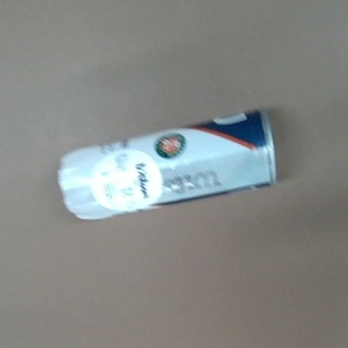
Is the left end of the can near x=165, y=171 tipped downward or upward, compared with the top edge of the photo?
down
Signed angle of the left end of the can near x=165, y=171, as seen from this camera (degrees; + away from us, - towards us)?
8
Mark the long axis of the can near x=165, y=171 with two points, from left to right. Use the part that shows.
x=61, y=195 and x=274, y=146
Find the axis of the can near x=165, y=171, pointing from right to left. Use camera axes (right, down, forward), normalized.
(-0.97, 0.21, 0.12)
